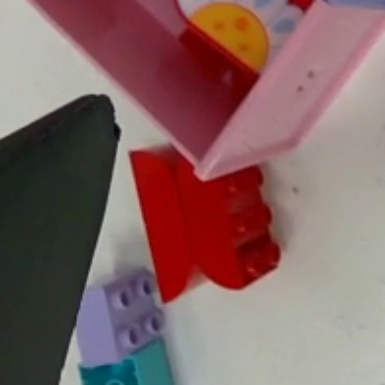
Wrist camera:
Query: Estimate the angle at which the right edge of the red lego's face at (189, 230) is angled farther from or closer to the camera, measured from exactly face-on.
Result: closer to the camera by 30 degrees
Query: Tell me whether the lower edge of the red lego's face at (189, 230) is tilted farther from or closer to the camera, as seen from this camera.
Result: farther from the camera
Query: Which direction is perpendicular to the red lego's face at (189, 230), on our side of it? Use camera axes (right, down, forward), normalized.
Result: [-0.49, 0.13, -0.86]
